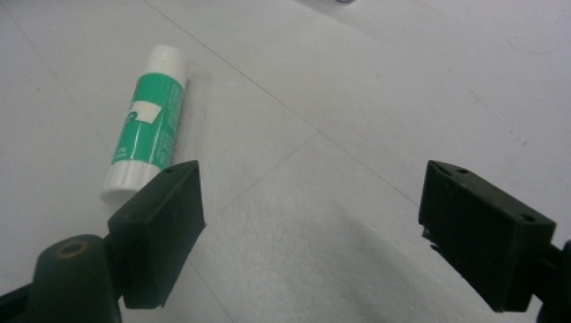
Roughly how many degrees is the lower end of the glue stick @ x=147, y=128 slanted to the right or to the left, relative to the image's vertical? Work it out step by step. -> Ends: lower x=119, y=209; upper x=175, y=48
Result: 19 deg left
